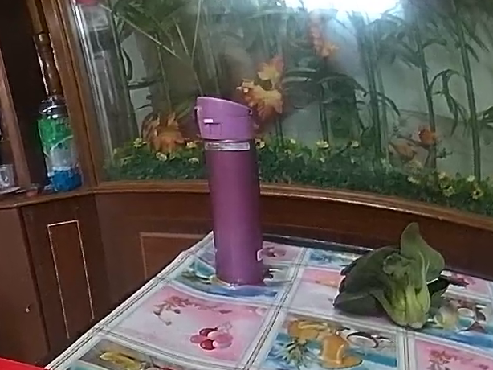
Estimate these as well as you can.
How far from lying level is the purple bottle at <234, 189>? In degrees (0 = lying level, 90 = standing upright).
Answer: 87°
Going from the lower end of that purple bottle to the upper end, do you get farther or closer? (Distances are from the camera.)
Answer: Closer
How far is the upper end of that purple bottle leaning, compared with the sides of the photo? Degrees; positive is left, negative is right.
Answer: 5
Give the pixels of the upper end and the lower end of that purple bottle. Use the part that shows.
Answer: <222, 96> and <239, 283>
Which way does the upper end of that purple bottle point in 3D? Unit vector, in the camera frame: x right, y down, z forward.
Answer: x=-0.03, y=-0.99, z=-0.16
